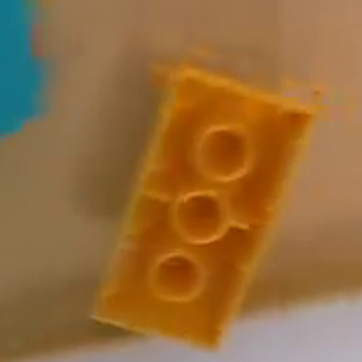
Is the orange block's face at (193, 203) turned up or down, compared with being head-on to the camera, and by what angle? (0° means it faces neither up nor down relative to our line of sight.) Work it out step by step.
Normal (right, down, forward): x=-0.05, y=0.37, z=-0.93
Result: 24° down
